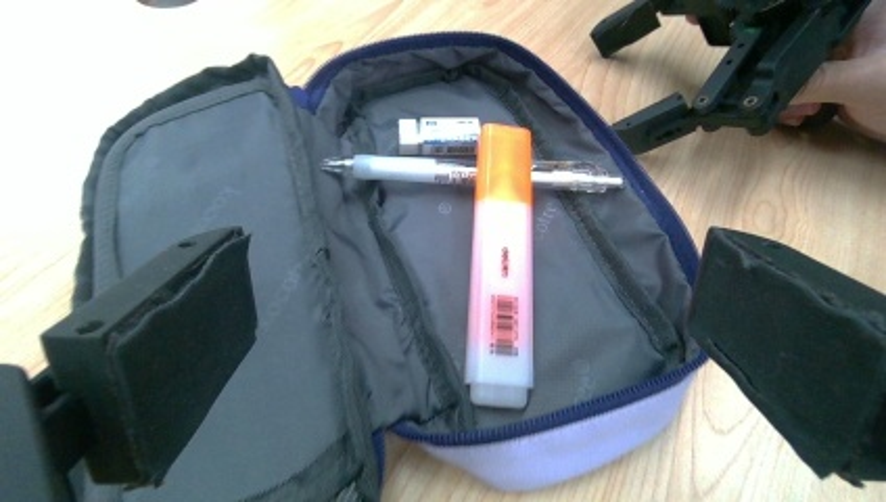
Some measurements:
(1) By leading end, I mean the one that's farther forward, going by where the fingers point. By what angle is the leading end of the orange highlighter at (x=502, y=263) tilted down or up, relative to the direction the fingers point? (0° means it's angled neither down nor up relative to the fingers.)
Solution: Up by 50°
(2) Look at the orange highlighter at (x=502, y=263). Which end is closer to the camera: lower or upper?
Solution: Lower
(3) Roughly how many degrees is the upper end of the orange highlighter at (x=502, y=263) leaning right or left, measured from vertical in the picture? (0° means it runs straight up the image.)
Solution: Right by 1°
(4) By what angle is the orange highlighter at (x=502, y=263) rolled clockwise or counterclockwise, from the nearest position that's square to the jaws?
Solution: Clockwise by 5°
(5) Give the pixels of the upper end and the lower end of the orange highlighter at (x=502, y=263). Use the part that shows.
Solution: (x=505, y=124) and (x=499, y=405)
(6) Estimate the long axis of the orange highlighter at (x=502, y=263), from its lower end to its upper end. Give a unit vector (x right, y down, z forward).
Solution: [0.07, -0.92, 0.37]
